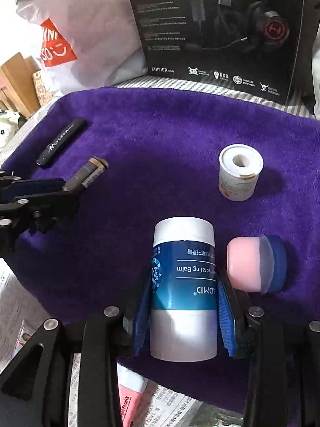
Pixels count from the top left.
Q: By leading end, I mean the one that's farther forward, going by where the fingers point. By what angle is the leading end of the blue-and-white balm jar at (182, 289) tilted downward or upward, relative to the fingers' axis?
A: Upward by 54 degrees
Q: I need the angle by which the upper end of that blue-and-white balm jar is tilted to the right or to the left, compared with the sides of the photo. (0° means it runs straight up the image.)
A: To the right by 1 degree
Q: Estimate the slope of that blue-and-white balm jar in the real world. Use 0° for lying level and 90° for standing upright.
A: 4 degrees
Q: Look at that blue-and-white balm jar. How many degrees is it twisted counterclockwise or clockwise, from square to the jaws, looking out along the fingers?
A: 0 degrees
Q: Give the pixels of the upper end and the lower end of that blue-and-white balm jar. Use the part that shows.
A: (183, 216) and (182, 361)
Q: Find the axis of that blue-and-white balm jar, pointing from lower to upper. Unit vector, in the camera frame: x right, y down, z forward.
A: (0.05, -0.92, 0.40)
